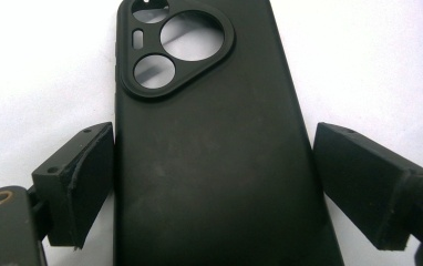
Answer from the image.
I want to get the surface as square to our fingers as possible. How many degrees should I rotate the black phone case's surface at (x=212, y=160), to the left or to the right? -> Turn it 2° to the right
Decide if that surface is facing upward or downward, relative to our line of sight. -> Upward
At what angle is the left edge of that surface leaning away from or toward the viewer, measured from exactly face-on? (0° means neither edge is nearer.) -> 4° toward the viewer
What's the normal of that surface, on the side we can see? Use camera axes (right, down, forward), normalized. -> x=0.06, y=-0.32, z=-0.94
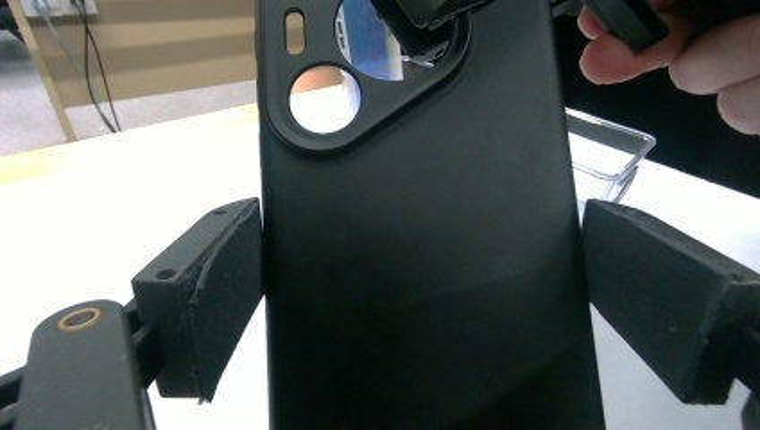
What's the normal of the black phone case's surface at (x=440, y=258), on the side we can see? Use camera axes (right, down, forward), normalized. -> x=-0.02, y=-0.21, z=-0.98
